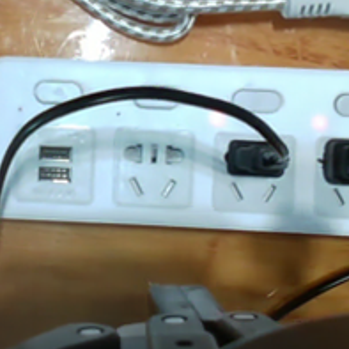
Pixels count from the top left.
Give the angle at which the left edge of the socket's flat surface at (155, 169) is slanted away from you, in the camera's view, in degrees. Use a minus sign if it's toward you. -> -6
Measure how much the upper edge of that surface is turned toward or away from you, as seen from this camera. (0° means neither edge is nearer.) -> 6° toward
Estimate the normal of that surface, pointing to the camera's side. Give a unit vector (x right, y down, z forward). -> [0.12, 0.11, -0.99]
